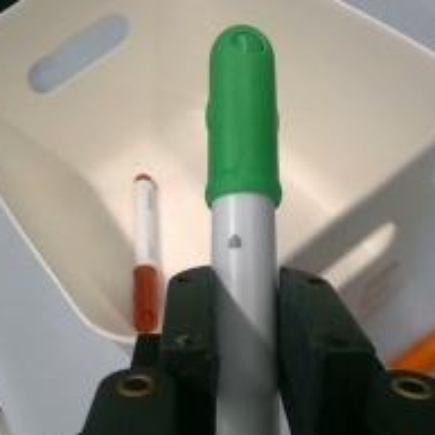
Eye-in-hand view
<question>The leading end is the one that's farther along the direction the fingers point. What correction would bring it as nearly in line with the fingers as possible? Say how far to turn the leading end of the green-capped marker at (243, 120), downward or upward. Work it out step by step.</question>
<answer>Ends: upper (244, 25); lower (241, 206)
Axis, lower to upper (right, down, forward): x=0.03, y=-0.92, z=0.38
Fingers: x=-0.05, y=-0.20, z=0.98
Result: Turn it down by 56 deg.</answer>
